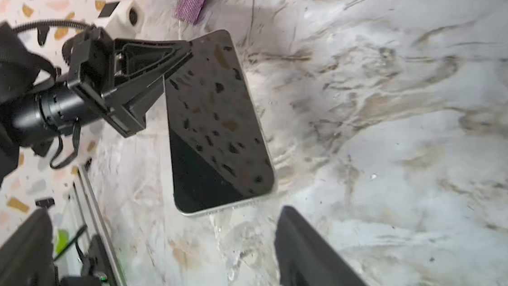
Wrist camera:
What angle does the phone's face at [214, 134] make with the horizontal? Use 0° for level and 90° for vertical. 44 degrees.
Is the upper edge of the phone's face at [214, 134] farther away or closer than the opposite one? Farther away.
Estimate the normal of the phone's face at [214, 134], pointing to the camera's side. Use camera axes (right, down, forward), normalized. [-0.01, -0.47, -0.88]
